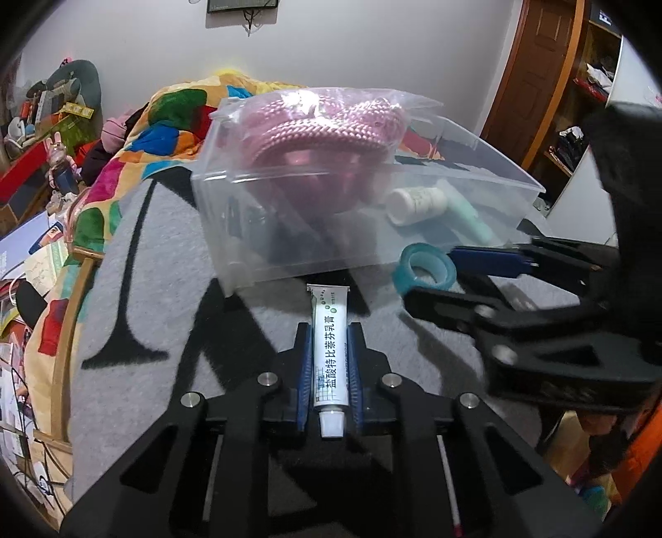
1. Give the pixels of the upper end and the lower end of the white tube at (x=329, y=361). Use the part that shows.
(x=329, y=284) and (x=330, y=437)
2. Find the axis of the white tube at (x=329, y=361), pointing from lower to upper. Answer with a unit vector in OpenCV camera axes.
[-0.01, -0.78, 0.63]
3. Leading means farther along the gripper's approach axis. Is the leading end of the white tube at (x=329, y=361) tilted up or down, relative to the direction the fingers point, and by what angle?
36 degrees up
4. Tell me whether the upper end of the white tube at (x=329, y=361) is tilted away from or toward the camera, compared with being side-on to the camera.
Away
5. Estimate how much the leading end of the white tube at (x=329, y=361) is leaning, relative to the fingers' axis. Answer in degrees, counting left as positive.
1
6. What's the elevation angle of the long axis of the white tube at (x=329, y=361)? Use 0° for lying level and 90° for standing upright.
2 degrees
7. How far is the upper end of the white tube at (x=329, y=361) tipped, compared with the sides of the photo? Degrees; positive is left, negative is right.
1
